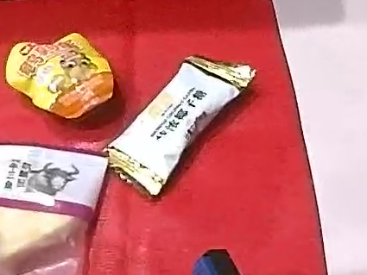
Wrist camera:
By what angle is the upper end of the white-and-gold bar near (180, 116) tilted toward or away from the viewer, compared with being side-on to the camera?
away by 22°
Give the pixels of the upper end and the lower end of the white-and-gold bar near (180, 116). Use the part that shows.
(236, 53) and (122, 178)
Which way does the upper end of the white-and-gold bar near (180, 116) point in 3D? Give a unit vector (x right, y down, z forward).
[0.63, -0.70, 0.34]
